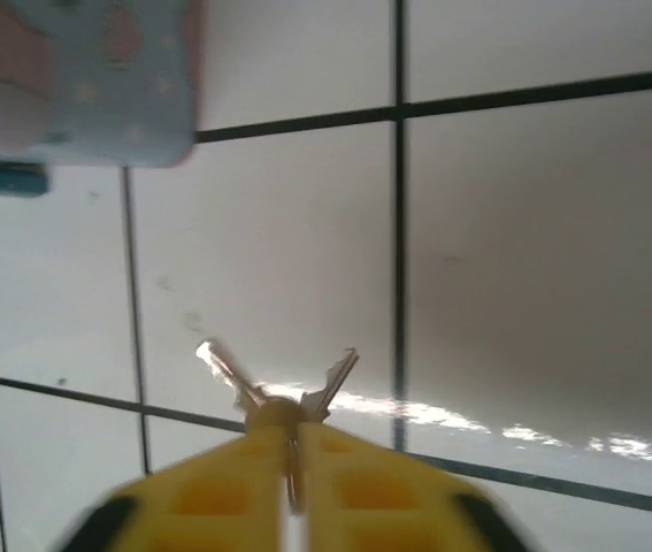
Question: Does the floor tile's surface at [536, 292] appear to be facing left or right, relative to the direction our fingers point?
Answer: left

